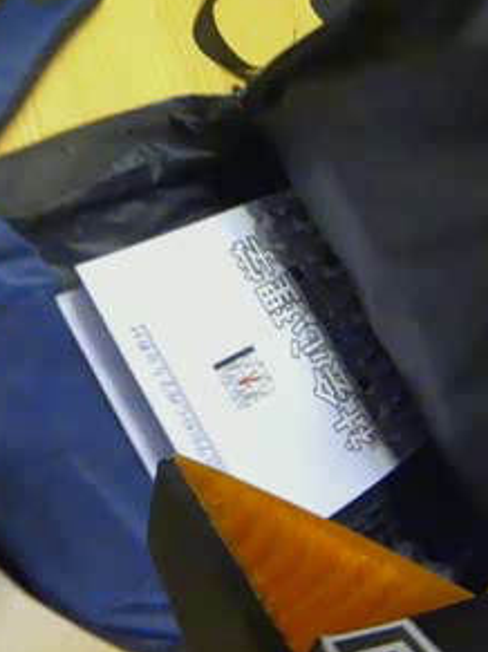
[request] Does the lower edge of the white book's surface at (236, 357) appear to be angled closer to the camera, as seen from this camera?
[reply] yes
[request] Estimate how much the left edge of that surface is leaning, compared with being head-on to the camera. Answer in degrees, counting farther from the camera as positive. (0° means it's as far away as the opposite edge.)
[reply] -29
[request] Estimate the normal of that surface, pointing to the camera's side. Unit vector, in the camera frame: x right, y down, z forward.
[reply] [0.49, -0.24, -0.84]
